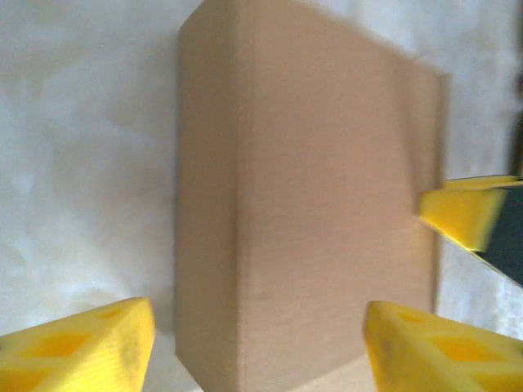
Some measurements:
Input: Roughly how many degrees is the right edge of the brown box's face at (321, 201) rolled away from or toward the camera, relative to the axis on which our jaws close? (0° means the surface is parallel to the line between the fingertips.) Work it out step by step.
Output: Normal (right, down, forward): x=0.61, y=0.02, z=-0.79
Line between the fingertips: x=1.00, y=0.01, z=0.01
Result: 37° away
